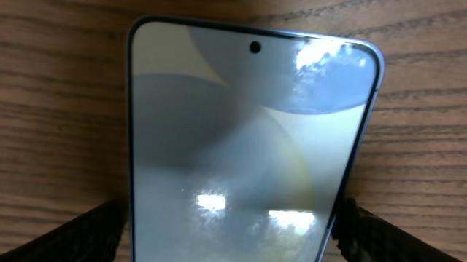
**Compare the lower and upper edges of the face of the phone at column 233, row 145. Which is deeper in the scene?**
lower

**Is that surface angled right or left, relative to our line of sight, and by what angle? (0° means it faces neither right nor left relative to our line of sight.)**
left by 2 degrees

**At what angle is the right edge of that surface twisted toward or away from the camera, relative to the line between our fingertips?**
toward by 1 degree

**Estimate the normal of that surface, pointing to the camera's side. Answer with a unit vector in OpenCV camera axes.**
[-0.03, 0.32, -0.95]

